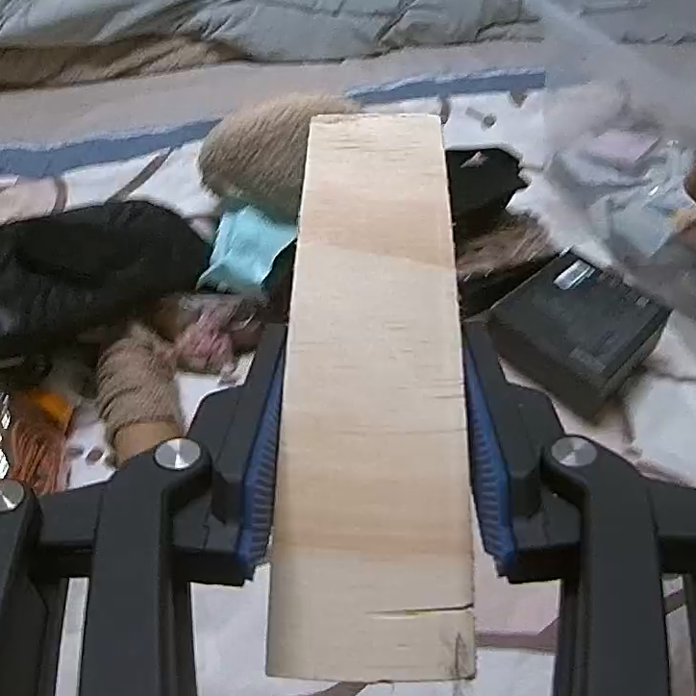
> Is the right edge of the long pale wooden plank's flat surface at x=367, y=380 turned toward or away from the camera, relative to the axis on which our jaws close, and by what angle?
4 degrees toward
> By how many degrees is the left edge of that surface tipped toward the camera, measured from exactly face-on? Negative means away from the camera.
-4
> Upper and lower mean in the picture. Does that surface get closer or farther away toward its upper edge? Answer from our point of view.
farther away
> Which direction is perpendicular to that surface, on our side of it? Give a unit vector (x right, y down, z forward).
(-0.09, -0.43, -0.90)
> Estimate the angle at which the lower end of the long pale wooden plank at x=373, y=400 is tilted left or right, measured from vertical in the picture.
0 degrees
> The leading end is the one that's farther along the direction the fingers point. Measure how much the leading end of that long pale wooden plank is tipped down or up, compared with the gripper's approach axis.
35 degrees up
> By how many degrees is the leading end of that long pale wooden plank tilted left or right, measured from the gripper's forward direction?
1 degree right
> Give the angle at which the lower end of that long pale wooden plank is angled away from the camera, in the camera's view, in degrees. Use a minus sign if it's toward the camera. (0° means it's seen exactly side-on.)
-25
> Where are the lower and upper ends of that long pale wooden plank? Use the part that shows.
x=371, y=681 and x=375, y=114
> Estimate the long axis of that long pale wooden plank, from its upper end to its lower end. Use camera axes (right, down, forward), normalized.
(-0.03, 0.91, -0.42)
